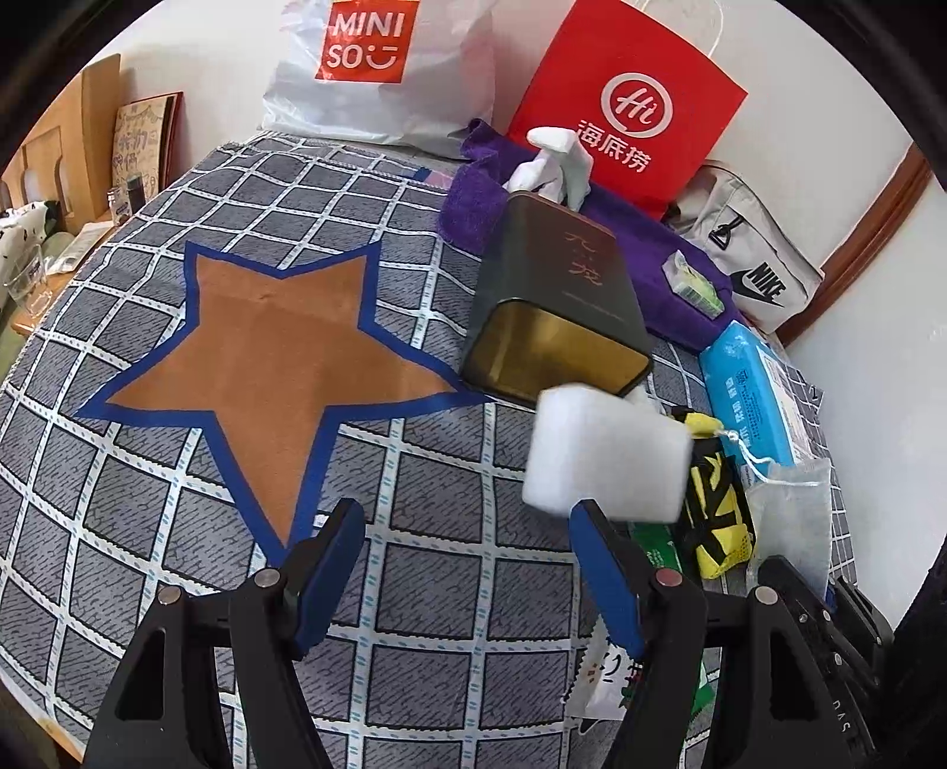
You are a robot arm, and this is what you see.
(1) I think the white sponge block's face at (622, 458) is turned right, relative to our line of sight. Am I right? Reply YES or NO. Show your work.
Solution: Normal (right, down, forward): x=0.23, y=-0.15, z=-0.96
Result: YES
